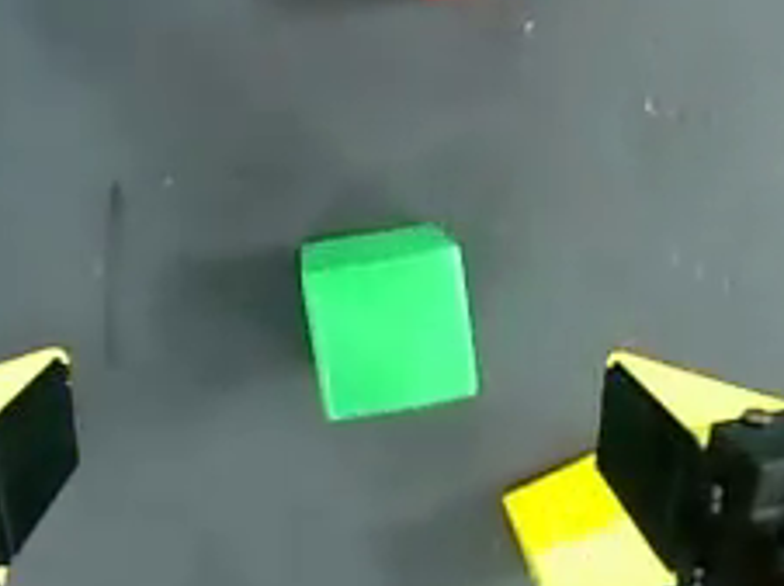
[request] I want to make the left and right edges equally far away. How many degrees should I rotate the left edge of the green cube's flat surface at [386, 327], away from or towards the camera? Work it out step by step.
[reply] Normal (right, down, forward): (0.15, 0.21, -0.97)
Result: Turn it away from the camera by 8 deg.
